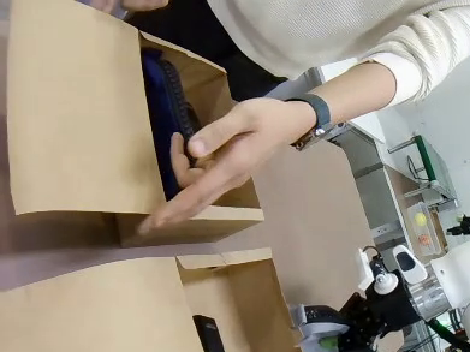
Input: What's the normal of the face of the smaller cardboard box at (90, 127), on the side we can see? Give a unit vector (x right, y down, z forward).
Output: (0.83, -0.39, -0.41)
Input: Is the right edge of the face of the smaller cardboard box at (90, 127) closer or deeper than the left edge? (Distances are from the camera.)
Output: deeper
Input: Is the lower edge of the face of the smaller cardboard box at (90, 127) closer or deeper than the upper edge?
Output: closer
